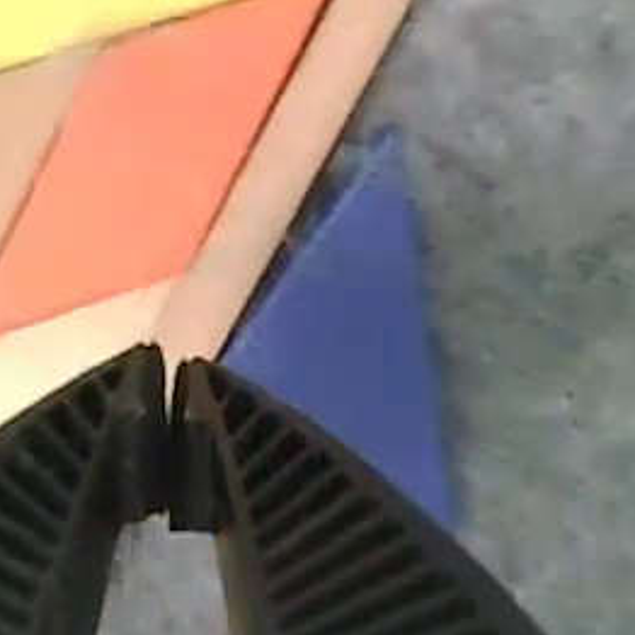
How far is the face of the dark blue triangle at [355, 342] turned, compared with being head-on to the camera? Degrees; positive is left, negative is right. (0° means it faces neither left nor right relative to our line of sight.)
-7
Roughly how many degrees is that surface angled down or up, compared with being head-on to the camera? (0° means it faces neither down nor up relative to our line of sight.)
Down by 11 deg
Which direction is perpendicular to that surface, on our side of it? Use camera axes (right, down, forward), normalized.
(0.09, 0.17, -0.98)
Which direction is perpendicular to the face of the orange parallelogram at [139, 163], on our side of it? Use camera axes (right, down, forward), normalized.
(0.11, 0.18, -0.98)
